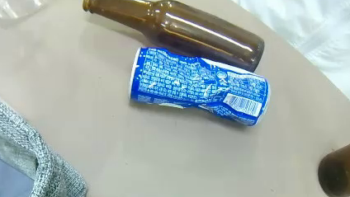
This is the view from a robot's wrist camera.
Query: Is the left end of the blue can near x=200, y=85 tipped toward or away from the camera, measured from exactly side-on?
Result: toward
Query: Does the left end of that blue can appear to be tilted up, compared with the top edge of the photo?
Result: yes
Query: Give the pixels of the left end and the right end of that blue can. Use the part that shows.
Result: x=132, y=70 and x=266, y=104
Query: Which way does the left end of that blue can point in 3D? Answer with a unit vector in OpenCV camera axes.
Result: [-0.97, -0.22, -0.12]
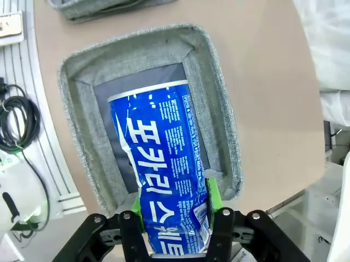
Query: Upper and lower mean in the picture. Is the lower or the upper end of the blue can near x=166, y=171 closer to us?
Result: upper
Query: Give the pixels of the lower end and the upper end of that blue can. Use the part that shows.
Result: x=184, y=255 and x=149, y=86
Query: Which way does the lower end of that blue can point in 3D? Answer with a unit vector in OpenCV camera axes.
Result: [0.17, 0.96, 0.23]
